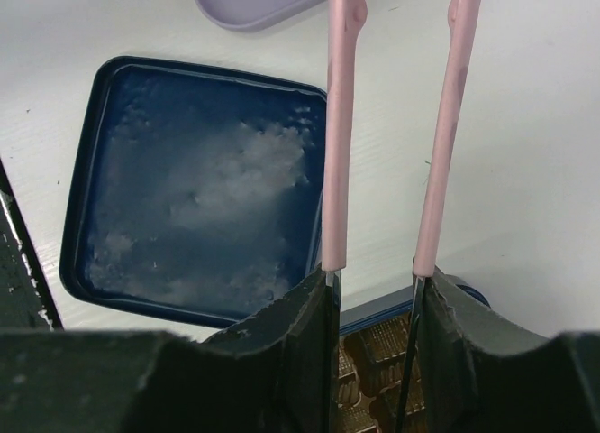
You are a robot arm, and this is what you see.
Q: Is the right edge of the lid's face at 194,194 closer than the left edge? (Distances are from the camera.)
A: Yes
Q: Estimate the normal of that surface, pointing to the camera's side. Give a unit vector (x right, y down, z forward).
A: [-0.22, -0.03, -0.98]
